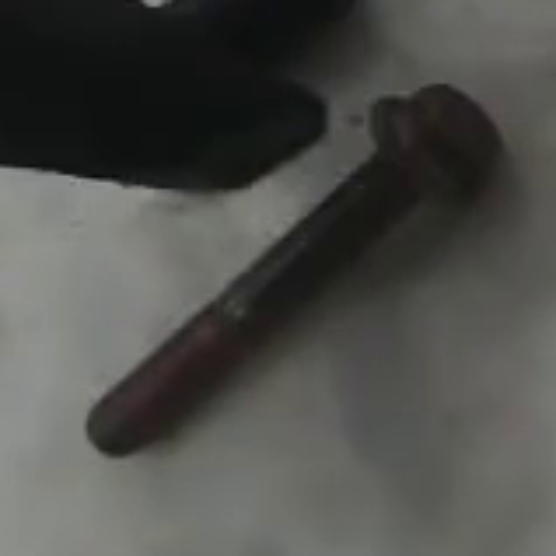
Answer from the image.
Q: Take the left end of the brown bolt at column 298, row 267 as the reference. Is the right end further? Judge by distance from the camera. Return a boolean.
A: False
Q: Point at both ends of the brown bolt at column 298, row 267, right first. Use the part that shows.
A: column 476, row 105 and column 100, row 449
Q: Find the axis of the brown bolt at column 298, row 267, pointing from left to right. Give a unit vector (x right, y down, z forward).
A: [0.65, -0.63, -0.43]
